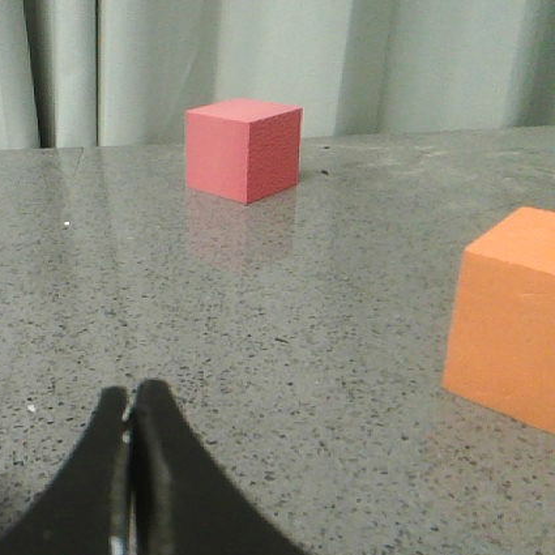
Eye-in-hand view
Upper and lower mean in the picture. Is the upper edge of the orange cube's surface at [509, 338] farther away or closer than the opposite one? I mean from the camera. Closer
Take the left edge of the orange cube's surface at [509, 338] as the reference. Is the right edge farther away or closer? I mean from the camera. Closer
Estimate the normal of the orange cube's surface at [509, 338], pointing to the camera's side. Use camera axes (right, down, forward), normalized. (-0.58, 0.29, -0.76)
